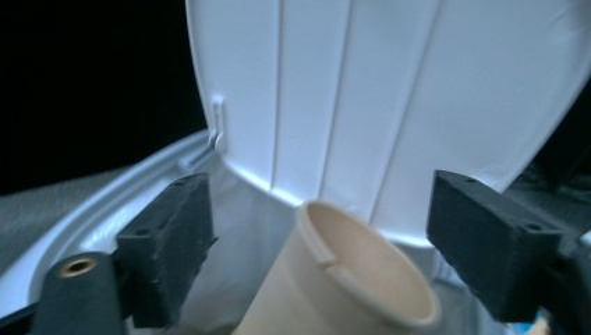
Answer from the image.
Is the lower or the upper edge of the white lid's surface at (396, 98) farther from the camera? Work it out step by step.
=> Normal (right, down, forward): [-0.48, 0.48, -0.73]
Result: lower
